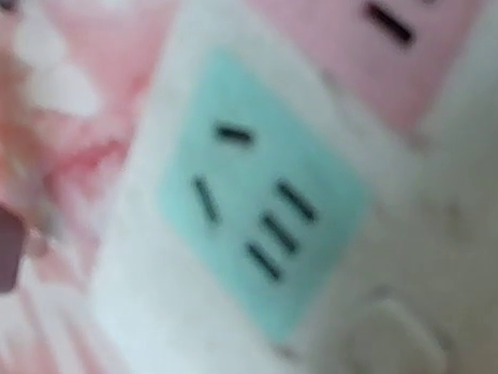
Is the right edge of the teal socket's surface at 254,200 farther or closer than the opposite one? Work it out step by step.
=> Normal (right, down, forward): (-0.73, 0.22, -0.65)
Result: closer
